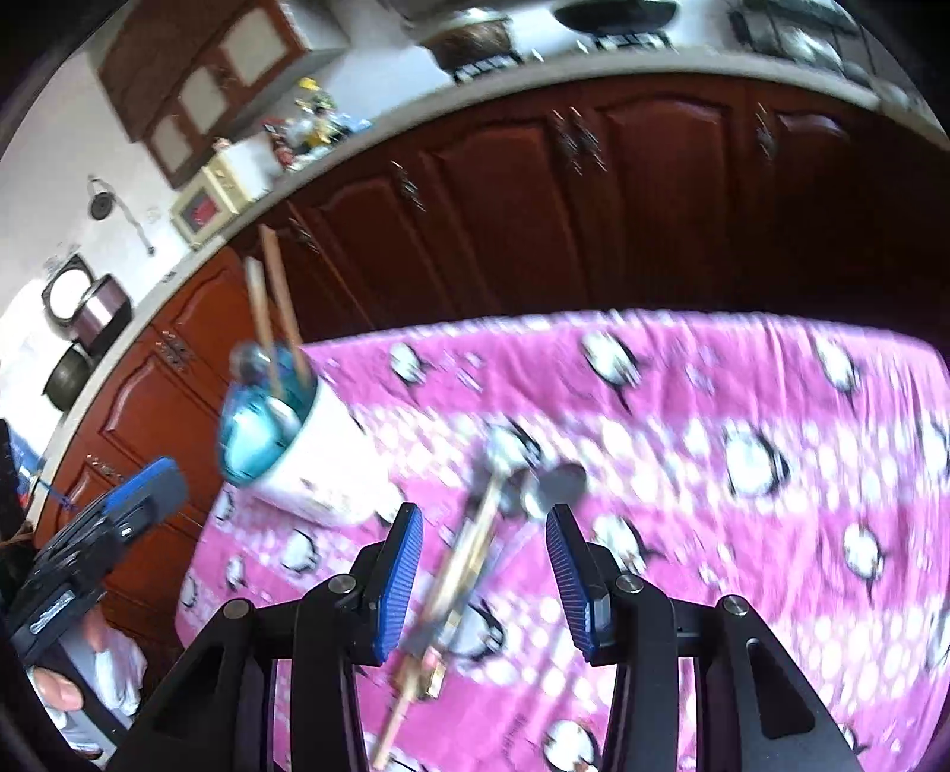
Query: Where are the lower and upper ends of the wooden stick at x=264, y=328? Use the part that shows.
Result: x=281, y=400 and x=252, y=256
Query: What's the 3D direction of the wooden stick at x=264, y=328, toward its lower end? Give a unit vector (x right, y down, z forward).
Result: x=0.09, y=0.94, z=0.33
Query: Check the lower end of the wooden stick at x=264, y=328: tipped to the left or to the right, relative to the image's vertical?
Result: Right.
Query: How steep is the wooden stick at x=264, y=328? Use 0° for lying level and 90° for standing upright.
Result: 60 degrees.
